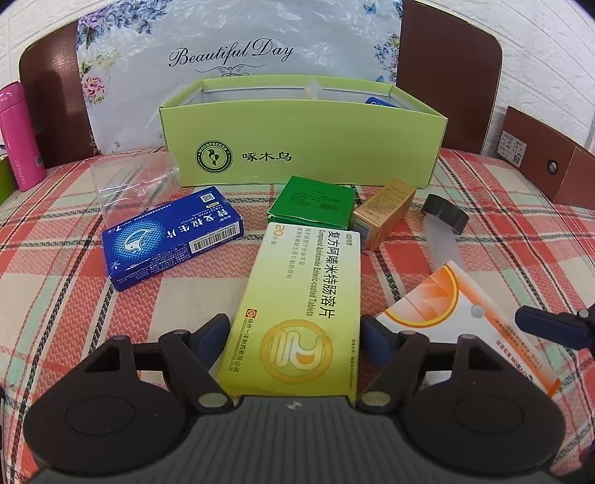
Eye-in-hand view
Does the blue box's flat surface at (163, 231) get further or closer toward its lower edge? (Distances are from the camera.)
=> Closer.
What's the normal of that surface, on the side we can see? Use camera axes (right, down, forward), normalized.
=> (0.07, -0.70, -0.71)
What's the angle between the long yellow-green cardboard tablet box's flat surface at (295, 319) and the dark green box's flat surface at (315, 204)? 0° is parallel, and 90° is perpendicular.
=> 3°.
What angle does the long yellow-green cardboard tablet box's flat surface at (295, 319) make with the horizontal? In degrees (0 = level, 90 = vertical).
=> 3°.
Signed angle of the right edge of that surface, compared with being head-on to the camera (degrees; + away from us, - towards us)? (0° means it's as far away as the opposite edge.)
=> 0
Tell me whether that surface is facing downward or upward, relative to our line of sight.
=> Upward.
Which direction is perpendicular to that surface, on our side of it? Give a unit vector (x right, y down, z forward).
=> (0.00, -0.70, -0.72)
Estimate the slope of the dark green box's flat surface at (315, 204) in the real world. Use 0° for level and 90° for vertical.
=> 0°.
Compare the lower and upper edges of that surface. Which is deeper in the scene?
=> The upper edge.
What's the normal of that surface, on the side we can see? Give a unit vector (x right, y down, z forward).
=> (0.05, -0.72, -0.70)
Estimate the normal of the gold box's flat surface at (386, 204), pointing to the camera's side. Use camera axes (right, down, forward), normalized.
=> (0.10, -0.68, -0.73)
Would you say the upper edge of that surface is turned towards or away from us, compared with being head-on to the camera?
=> Away from us.
